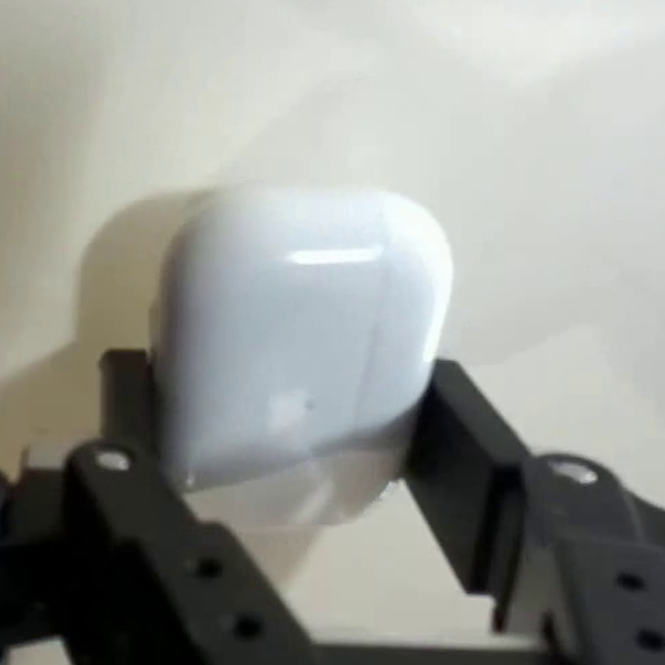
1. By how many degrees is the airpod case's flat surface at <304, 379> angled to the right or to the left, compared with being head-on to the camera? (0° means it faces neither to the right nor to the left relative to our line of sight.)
21° right
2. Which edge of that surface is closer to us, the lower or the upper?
upper
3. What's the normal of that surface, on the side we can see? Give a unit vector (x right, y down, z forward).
[0.33, 0.47, -0.82]
